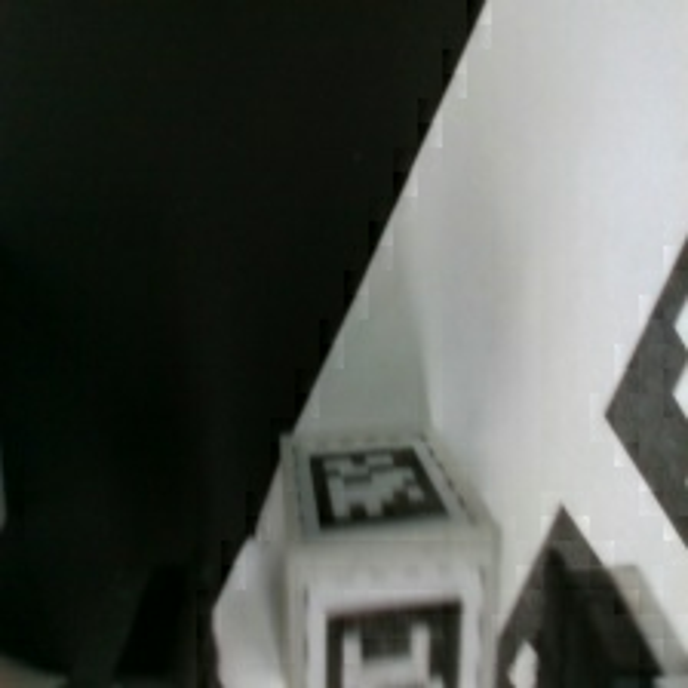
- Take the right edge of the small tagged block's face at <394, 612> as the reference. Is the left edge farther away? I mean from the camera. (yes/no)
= no
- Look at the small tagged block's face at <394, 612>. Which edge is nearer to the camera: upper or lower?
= upper
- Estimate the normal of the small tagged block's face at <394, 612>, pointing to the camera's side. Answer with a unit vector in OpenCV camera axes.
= (0.14, 0.25, -0.96)
